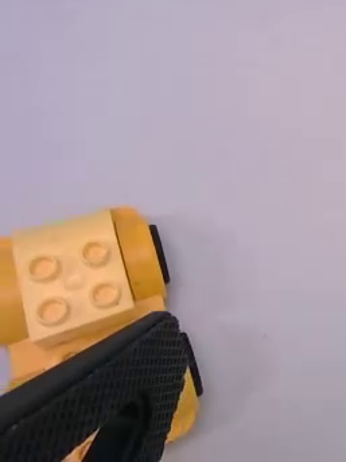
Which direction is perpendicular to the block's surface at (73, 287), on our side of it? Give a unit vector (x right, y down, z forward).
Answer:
x=0.01, y=-0.34, z=-0.94
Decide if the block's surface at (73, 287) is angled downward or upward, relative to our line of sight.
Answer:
Upward.
